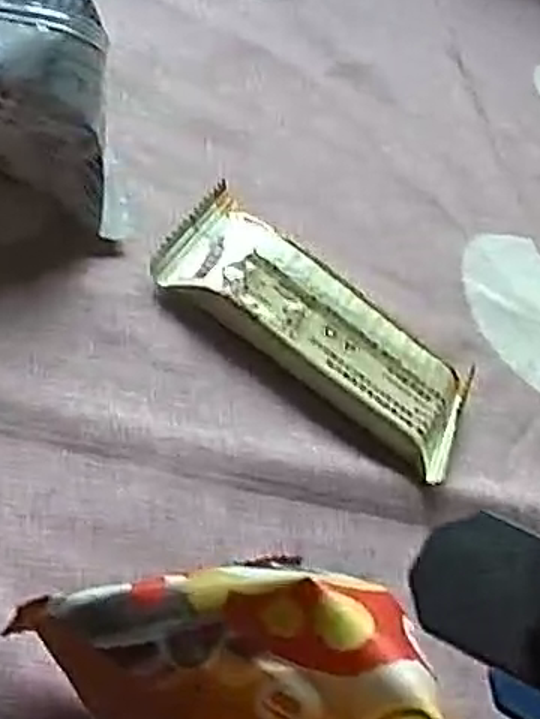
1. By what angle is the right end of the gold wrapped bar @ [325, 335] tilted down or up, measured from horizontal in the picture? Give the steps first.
Ends: right [471, 451]; left [176, 223]
Result: 38° down.
